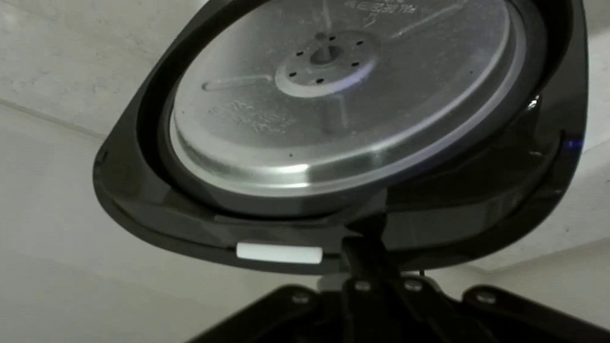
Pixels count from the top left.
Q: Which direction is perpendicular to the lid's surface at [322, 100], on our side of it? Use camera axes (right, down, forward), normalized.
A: x=-0.28, y=-0.69, z=-0.67
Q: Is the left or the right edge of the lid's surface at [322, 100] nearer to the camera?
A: The right edge.
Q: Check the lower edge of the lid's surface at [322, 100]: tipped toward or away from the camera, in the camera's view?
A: Toward the camera.
